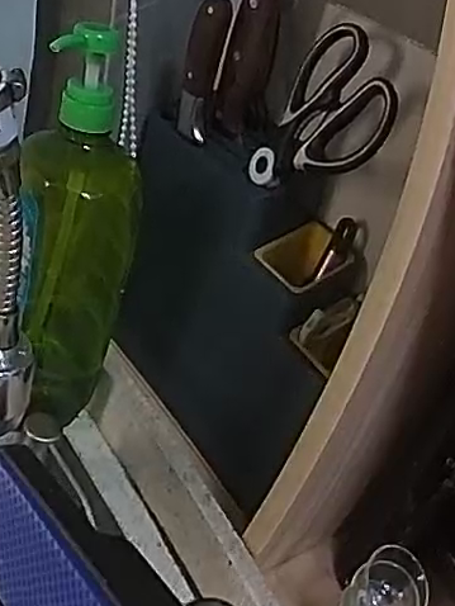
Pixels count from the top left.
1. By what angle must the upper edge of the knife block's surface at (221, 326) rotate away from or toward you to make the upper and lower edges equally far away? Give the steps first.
Normal (right, down, forward): x=-0.63, y=0.06, z=-0.77
Result: Turn it 5° away from me
